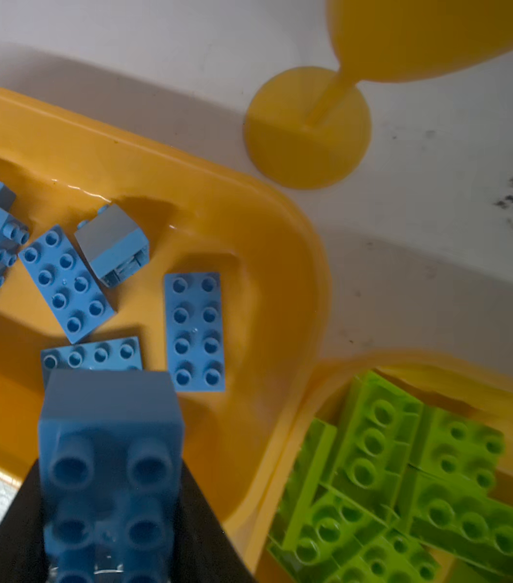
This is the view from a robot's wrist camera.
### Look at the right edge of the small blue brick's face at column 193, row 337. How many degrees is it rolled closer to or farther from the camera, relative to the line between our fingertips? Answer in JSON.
{"direction": "closer", "degrees": 8}

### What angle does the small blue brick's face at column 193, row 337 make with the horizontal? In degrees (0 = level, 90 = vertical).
0 degrees.

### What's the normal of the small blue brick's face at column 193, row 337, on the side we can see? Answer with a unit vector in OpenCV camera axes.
(0.28, -0.07, -0.96)

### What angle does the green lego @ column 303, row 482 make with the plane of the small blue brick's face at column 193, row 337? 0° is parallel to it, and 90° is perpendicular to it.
0 degrees.

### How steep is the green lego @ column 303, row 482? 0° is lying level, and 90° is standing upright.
0 degrees.

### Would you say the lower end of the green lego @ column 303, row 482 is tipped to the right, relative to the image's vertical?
No.

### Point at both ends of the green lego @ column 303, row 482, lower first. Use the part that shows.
column 280, row 547 and column 325, row 421

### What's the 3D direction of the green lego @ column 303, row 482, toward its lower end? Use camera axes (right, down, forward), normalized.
(-0.33, 0.93, -0.16)

